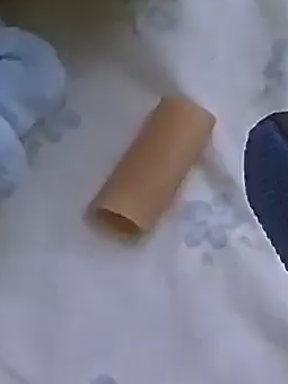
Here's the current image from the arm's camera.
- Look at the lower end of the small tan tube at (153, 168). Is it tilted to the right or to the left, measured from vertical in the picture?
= to the left
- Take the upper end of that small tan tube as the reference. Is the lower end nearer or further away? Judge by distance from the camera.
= nearer
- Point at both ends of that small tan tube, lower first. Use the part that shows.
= (111, 235) and (194, 100)
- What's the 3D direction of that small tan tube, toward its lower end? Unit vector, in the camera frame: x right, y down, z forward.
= (-0.50, 0.82, -0.27)
